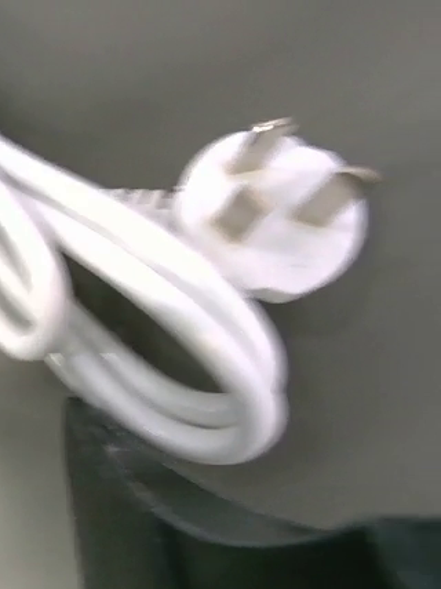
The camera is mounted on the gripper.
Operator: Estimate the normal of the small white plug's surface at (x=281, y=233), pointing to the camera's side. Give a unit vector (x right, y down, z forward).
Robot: (0.19, -0.04, -0.98)
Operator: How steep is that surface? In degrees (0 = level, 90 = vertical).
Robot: 17 deg.
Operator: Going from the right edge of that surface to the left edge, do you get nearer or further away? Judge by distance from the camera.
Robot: Nearer.
